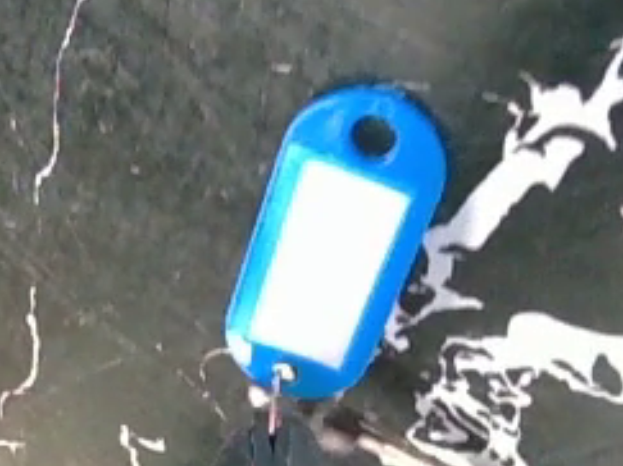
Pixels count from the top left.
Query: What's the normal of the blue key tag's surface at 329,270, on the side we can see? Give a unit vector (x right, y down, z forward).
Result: x=-0.10, y=0.46, z=-0.88
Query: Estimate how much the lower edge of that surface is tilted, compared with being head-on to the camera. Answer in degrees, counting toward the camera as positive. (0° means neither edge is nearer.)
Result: -30
